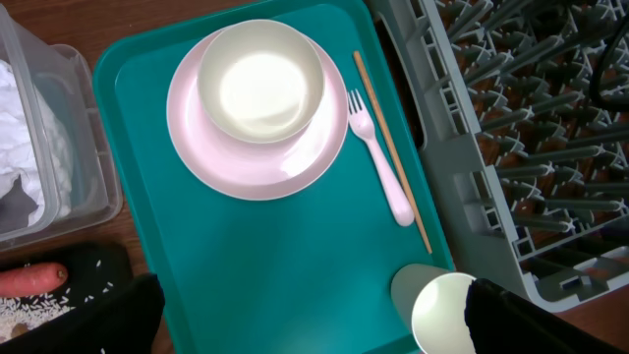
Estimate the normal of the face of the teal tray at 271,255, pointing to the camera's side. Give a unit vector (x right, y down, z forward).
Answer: (0.07, -0.01, -1.00)
